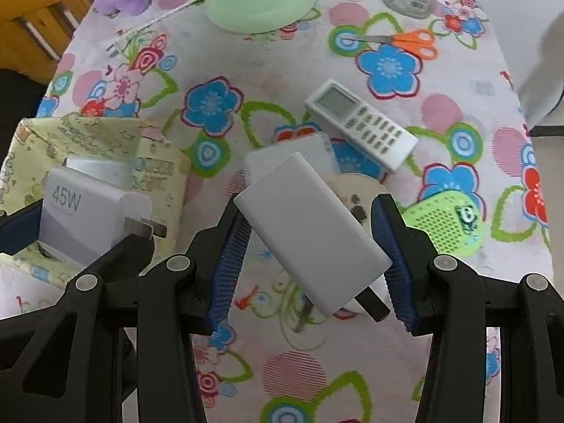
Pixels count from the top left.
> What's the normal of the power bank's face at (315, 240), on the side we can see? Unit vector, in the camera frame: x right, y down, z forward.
[-0.15, -0.05, -0.99]
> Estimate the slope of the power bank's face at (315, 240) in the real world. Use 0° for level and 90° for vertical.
10°
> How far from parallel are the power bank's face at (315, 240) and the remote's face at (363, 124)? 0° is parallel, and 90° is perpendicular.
10°
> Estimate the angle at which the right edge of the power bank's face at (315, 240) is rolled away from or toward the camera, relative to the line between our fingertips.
Toward by 4°
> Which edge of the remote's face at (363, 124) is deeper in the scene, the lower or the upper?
Upper
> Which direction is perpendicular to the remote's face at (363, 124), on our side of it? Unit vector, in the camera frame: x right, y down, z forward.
[-0.12, -0.22, -0.97]
